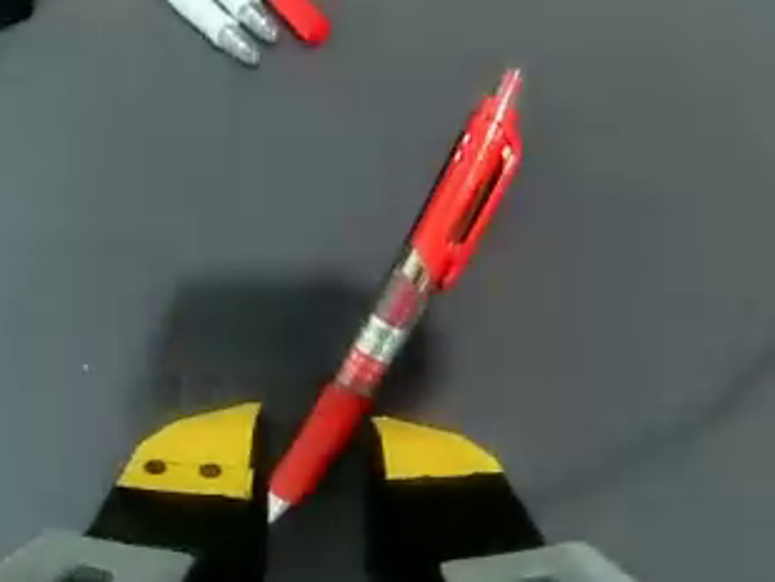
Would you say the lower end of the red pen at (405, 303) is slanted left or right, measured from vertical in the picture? left
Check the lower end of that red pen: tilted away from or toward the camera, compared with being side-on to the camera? away from the camera
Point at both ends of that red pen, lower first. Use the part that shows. (264, 518) and (525, 74)
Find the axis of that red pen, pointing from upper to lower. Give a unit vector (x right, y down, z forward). x=-0.49, y=0.86, z=0.13
